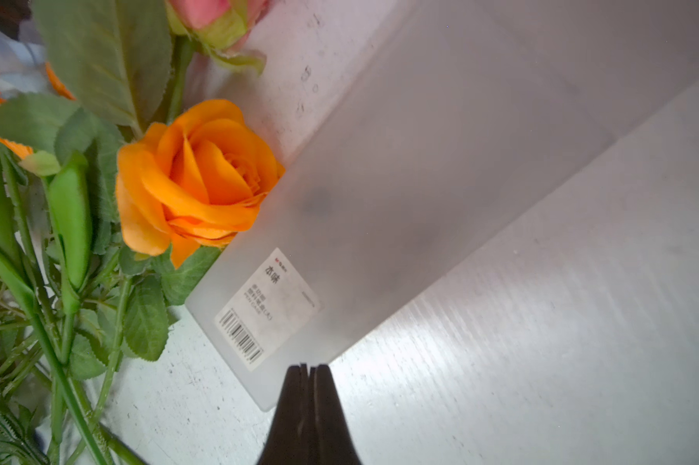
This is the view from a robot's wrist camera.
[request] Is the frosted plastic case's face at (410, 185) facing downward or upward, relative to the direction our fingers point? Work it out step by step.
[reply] Normal (right, down, forward): [-0.25, 0.09, -0.96]
Fingers: [-0.11, -0.45, 0.89]
Result: upward
